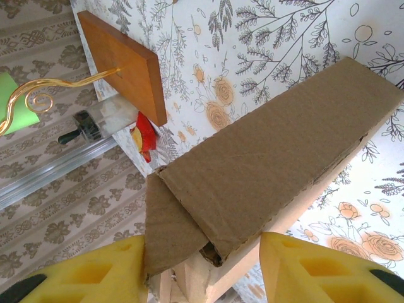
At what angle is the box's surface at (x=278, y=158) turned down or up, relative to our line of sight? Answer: 35° up
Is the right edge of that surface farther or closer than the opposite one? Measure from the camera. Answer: farther
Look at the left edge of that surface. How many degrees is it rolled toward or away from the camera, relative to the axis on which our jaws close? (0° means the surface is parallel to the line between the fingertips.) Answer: 6° toward the camera
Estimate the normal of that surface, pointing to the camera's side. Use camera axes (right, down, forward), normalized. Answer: [0.08, -0.56, -0.82]
